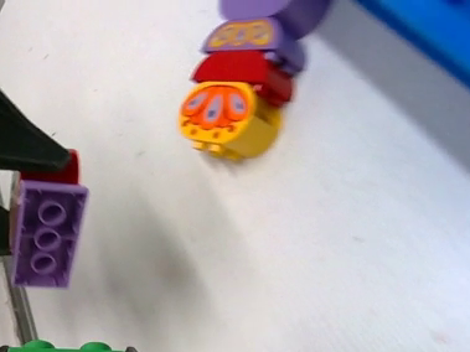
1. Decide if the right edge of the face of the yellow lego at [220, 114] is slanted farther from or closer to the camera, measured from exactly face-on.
closer
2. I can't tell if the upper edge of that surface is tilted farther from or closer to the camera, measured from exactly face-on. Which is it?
farther
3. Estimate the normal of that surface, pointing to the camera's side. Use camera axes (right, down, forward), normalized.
x=-0.59, y=-0.29, z=-0.75
